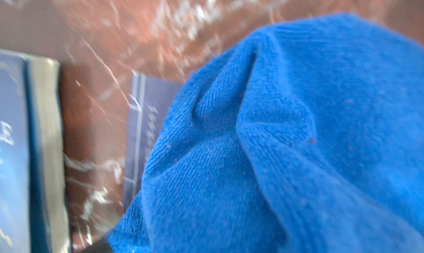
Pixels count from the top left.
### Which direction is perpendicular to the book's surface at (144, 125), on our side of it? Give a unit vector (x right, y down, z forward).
(-0.16, 0.24, -0.96)

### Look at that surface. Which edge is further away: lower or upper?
lower

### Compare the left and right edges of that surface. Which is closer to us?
right

